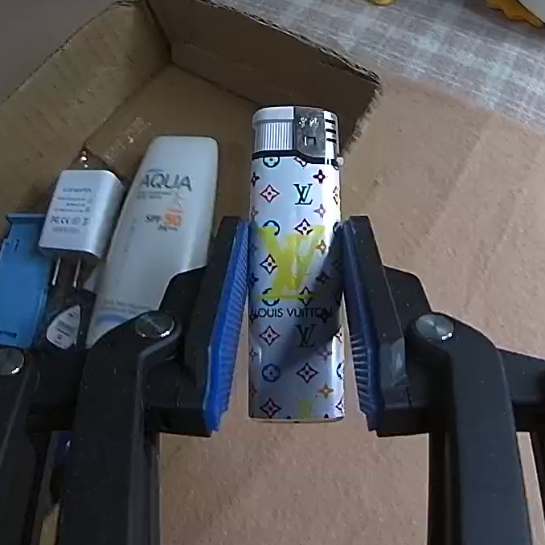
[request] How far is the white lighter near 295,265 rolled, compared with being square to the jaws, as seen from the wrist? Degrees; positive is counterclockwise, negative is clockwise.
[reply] 0
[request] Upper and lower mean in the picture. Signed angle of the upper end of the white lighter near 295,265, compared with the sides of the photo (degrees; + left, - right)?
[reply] 0
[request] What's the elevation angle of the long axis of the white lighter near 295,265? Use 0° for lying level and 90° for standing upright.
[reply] 21 deg
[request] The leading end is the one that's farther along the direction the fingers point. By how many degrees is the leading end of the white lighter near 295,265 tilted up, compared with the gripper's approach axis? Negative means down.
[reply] 57
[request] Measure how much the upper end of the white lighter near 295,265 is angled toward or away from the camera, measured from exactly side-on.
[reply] 0 deg
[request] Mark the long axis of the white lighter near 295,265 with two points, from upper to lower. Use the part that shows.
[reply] 295,106 and 295,423
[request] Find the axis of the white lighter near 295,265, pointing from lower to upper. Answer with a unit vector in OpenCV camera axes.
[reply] x=0.01, y=-1.00, z=-0.02
